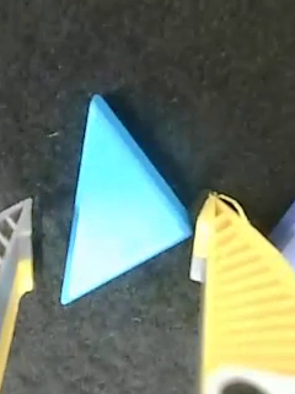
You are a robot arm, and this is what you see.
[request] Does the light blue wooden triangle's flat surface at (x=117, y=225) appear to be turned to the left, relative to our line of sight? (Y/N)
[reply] Y
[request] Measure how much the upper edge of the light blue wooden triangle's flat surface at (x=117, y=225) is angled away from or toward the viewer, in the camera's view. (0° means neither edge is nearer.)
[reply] Toward by 29°
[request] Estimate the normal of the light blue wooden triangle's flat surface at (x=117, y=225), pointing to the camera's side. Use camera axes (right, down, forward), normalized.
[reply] (-0.15, 0.44, -0.89)
